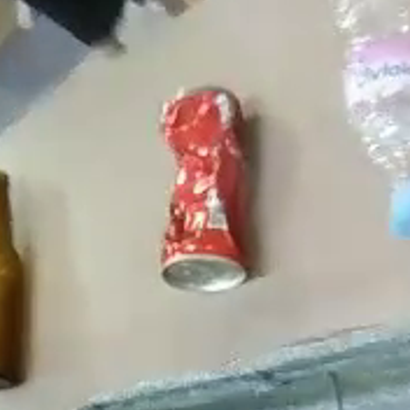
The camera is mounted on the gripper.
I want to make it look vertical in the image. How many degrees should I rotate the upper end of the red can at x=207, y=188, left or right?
turn it 1 degree left

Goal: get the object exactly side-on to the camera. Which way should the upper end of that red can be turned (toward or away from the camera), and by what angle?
turn it 26 degrees toward the camera

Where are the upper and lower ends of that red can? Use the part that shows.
x=207, y=87 and x=204, y=289

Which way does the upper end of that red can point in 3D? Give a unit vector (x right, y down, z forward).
(0.02, -0.91, 0.42)

